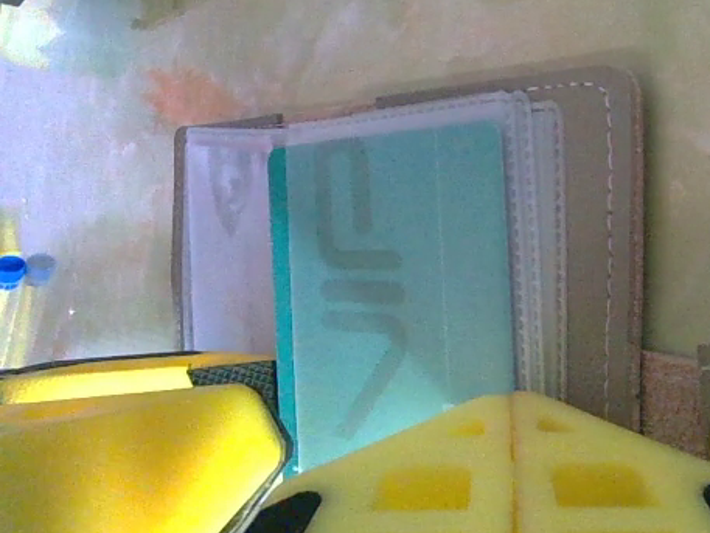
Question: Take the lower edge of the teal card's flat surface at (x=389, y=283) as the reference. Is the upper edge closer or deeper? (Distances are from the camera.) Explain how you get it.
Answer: Normal (right, down, forward): (-0.72, 0.11, -0.69)
Result: Closer.

